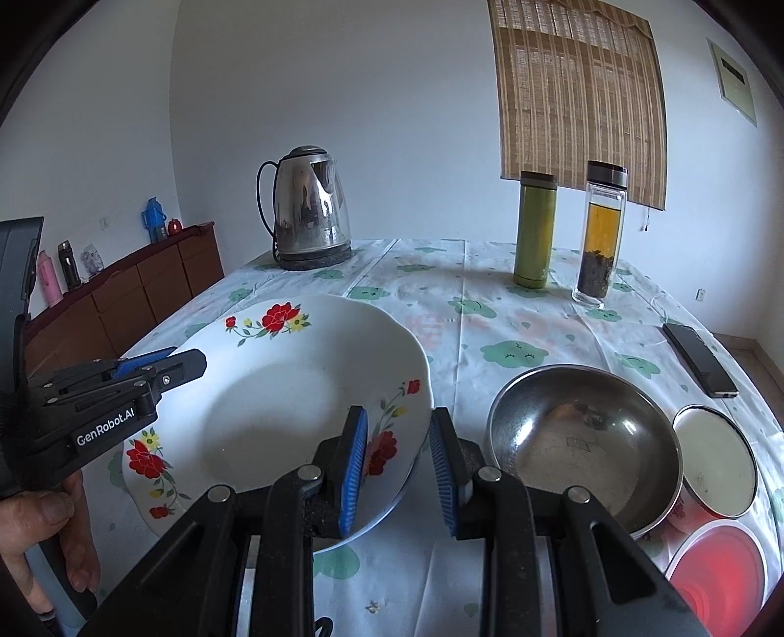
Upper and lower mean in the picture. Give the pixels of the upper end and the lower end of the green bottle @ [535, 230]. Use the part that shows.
[536, 172] and [530, 287]
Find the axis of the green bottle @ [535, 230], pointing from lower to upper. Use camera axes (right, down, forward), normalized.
(-0.07, -0.90, -0.42)
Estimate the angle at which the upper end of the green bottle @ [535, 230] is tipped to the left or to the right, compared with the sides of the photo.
To the right by 3 deg.
